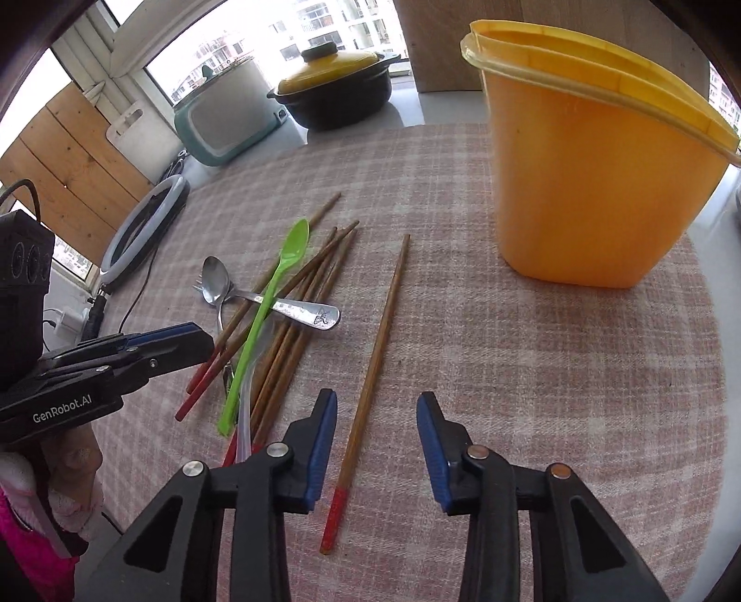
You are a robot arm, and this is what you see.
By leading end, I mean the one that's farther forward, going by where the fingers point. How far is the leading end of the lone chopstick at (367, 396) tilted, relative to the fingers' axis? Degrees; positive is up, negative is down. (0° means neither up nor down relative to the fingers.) 55
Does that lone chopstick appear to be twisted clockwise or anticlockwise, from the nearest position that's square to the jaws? Clockwise.
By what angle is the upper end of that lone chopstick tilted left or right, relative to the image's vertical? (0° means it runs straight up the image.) Right by 14 deg.
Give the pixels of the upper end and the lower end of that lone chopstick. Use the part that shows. (407, 234) and (324, 555)
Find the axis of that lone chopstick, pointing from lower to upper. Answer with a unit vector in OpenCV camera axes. (0.25, -0.88, 0.40)
